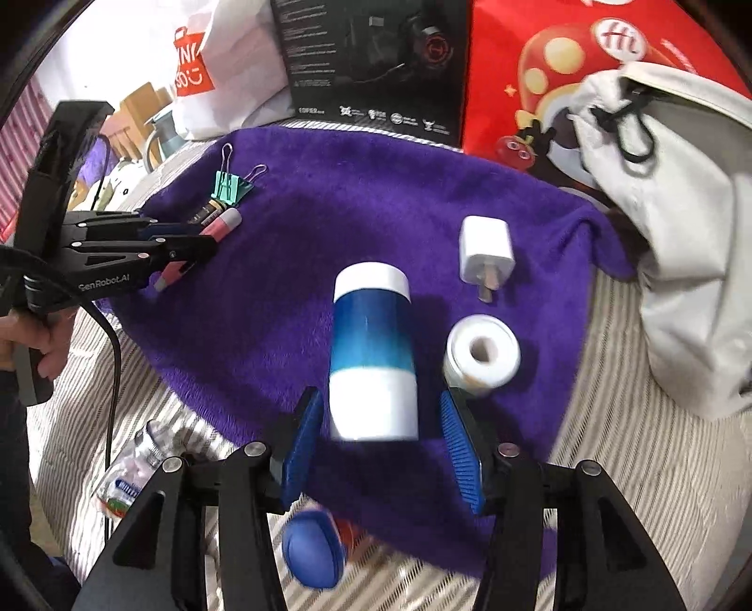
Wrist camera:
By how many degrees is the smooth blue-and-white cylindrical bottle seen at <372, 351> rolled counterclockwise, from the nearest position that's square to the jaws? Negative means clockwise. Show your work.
Ends: upper <373, 261>; lower <371, 441>
Axis, lower to upper (right, down, forward): (0.00, -0.87, 0.49)
Fingers: (0.02, -0.21, 0.98)
Result: 1
